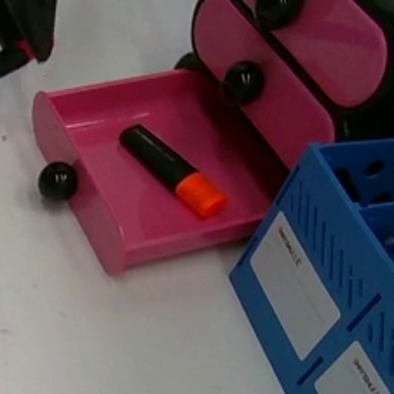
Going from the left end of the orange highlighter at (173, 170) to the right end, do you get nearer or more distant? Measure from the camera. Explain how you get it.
Ends: right (220, 212); left (126, 129)
Axis, left to right (right, down, forward): (0.67, 0.60, -0.44)
Result: Nearer.

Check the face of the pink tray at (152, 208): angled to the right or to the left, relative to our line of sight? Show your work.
Normal (right, down, forward): (0.27, -0.72, -0.64)
Result: Right.

